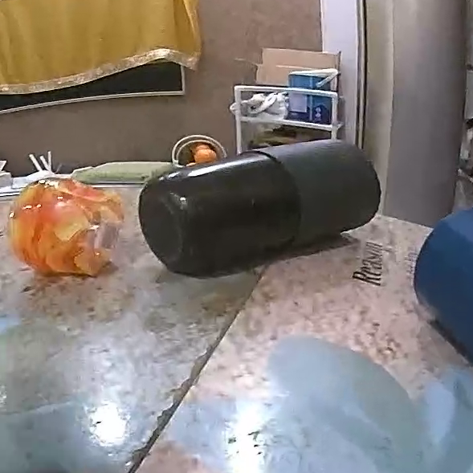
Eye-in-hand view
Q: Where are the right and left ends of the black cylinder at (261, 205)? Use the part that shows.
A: (377, 176) and (148, 244)
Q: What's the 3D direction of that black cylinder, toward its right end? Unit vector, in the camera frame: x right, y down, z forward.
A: x=0.80, y=-0.31, z=0.52
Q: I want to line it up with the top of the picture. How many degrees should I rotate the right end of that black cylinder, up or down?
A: Turn it 17 degrees down
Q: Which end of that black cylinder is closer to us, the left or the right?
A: Left
